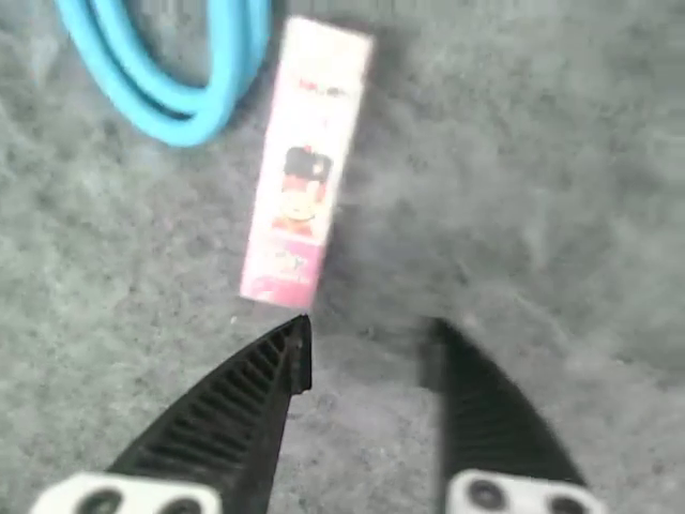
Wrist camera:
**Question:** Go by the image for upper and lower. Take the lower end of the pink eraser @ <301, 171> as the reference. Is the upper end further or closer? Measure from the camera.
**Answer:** closer

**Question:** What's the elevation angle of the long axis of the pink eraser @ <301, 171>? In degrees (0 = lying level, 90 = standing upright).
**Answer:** 2 deg

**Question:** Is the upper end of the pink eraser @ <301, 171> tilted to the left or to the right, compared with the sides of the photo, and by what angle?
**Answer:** 11 deg right

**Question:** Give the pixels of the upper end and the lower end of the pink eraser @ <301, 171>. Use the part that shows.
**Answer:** <329, 24> and <275, 304>

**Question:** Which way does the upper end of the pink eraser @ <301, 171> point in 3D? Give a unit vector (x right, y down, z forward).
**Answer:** [0.22, -0.92, -0.32]

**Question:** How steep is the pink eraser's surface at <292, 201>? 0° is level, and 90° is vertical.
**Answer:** 2 deg

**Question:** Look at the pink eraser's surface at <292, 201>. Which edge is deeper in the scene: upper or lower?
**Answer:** lower

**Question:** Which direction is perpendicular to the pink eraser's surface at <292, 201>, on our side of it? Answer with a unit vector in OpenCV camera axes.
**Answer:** [0.00, 0.34, -0.94]

